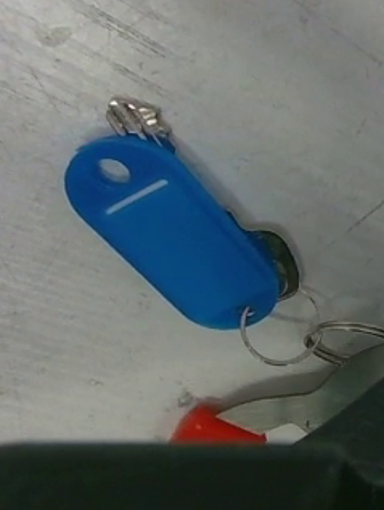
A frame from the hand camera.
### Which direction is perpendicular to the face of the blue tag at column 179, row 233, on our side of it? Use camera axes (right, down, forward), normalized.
x=-0.12, y=0.53, z=-0.84

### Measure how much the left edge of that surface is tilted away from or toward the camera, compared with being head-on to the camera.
9° away

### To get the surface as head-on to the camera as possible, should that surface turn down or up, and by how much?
Turn it 30° up

